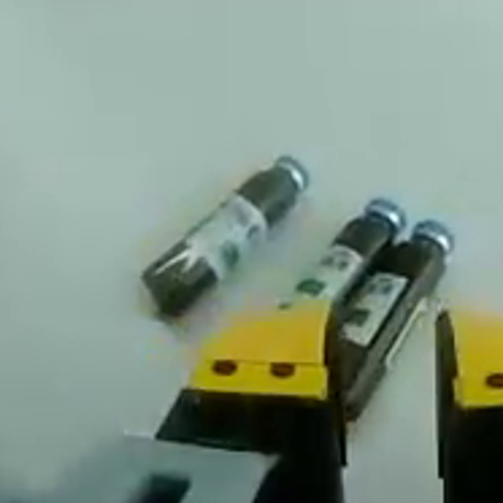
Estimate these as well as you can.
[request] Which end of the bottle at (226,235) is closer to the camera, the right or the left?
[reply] left
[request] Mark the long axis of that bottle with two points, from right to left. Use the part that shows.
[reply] (301,166) and (151,302)
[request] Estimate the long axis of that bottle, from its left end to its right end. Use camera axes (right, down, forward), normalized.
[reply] x=0.67, y=-0.66, z=0.34
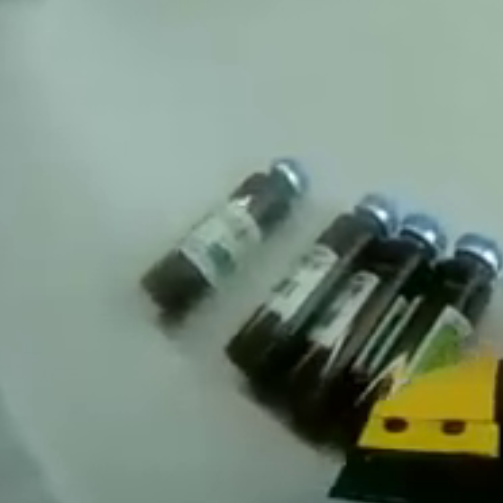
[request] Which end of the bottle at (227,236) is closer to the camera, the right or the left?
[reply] left
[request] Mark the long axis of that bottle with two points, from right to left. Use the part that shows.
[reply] (299,167) and (158,305)
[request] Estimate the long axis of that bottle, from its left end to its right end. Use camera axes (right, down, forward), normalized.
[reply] x=0.70, y=-0.68, z=0.22
